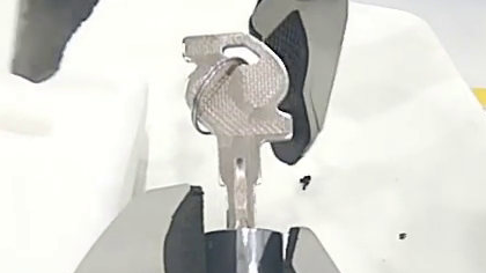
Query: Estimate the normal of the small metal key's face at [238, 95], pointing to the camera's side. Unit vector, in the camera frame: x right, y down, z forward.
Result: (0.10, -0.24, -0.96)
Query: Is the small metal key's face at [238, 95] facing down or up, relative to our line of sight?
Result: Up.
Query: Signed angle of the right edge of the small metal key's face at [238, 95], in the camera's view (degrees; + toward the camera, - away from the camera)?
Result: -5
